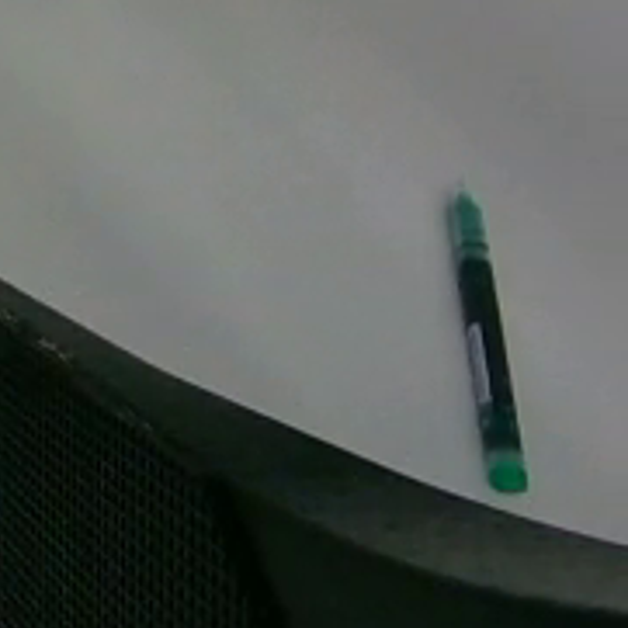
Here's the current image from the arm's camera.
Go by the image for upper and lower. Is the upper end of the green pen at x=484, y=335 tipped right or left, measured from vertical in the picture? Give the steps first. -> Ends: upper x=461, y=185; lower x=508, y=491
Result: Left.
